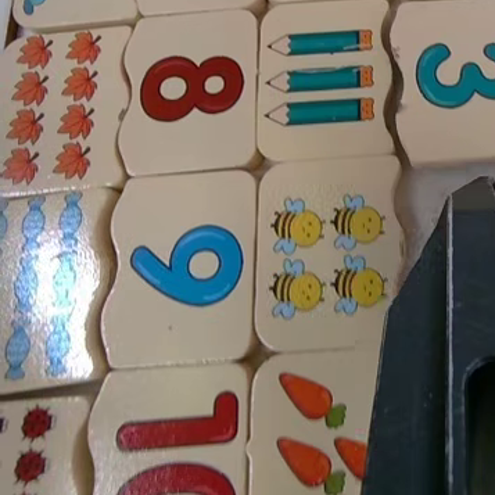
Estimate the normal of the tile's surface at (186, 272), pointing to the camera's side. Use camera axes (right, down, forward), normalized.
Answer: (-0.34, -0.13, -0.93)
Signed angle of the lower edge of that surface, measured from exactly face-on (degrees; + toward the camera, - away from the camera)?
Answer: 6
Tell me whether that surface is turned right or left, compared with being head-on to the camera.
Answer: left
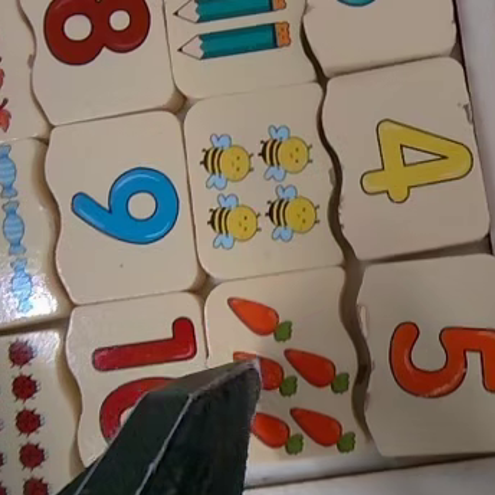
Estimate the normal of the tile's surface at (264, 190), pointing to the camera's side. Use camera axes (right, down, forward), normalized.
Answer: (-0.27, -0.15, -0.95)
